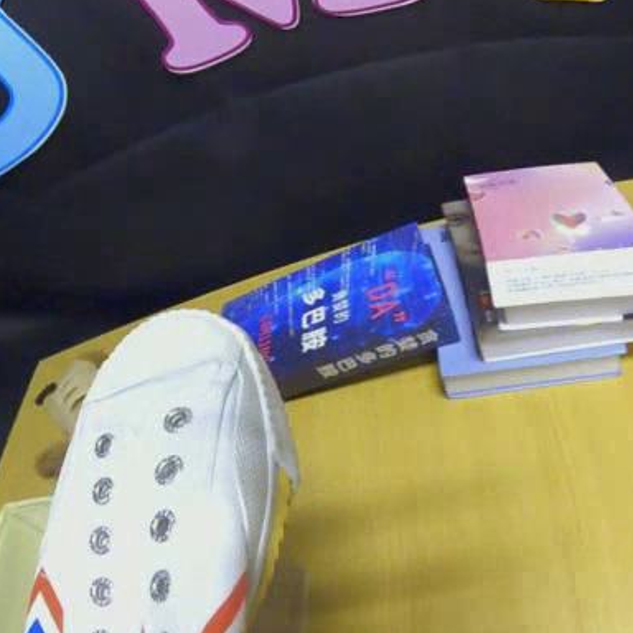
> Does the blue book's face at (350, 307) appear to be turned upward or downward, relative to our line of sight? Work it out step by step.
Normal (right, down, forward): [-0.50, -0.65, -0.58]
Result: upward
